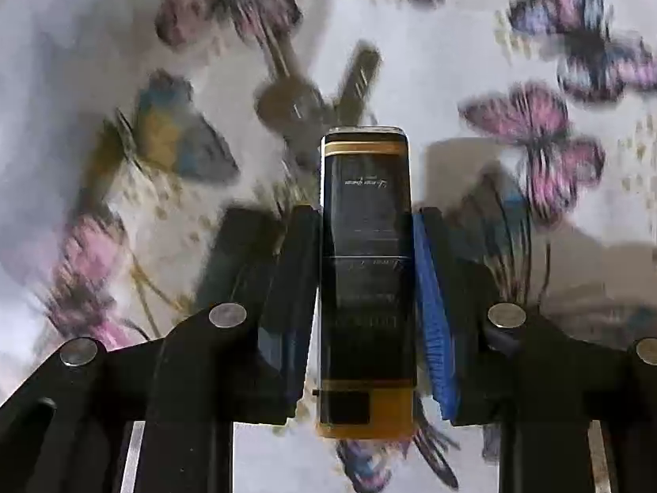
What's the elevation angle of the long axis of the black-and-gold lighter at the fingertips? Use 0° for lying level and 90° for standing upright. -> 5°
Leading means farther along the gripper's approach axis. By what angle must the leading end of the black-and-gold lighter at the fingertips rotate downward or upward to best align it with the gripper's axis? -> Turn it down by 49°
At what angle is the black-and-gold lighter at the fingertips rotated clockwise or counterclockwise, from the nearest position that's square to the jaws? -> 0°
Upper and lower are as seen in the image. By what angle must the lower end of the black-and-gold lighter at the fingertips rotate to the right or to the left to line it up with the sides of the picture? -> 0°
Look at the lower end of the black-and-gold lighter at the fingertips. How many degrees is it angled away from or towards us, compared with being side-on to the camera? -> Towards by 6°
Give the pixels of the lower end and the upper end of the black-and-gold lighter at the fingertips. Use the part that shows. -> column 368, row 440 and column 369, row 127
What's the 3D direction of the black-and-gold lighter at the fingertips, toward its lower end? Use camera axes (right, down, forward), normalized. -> (-0.02, 0.99, -0.17)
